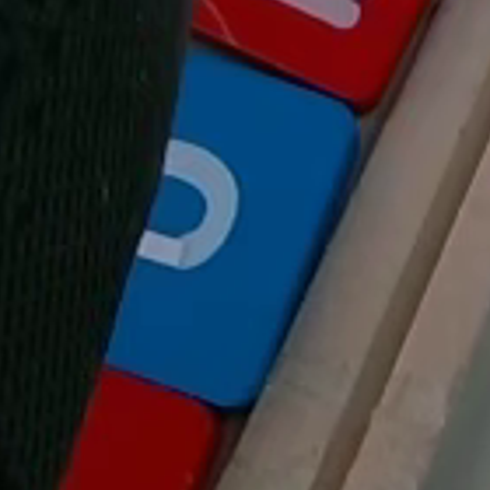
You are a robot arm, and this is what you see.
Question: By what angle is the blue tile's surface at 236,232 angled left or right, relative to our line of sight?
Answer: 4° left

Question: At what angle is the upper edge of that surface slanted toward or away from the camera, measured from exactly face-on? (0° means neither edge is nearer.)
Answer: 7° away

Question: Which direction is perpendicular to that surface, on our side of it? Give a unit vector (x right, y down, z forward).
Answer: x=-0.07, y=-0.11, z=-0.99

